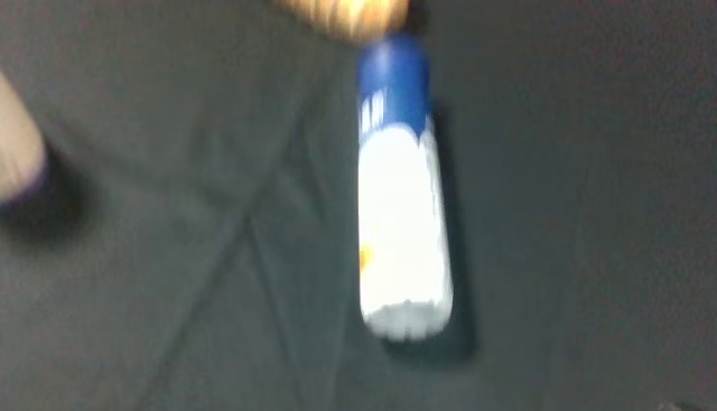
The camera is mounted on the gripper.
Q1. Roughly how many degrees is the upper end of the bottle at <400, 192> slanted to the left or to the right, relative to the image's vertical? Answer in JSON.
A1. {"direction": "left", "degrees": 3}

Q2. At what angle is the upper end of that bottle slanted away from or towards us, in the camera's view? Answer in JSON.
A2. {"direction": "away", "degrees": 40}

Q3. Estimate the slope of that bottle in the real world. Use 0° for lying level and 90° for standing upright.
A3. 1°

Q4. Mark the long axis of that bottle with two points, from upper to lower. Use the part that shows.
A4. <391, 34> and <409, 340>

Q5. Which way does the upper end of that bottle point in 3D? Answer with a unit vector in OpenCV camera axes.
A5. [-0.01, -0.80, 0.60]

